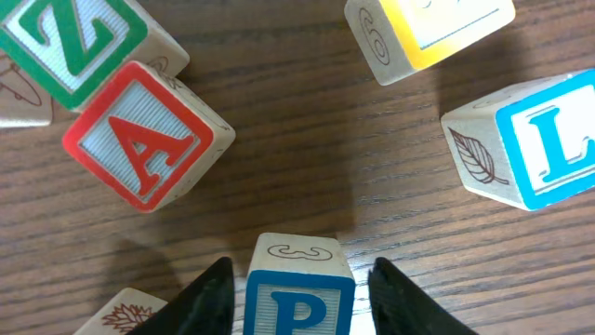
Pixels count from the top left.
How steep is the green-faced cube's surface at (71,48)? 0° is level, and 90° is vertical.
1 deg
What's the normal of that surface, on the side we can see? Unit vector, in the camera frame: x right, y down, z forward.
[0.01, 0.11, -0.99]
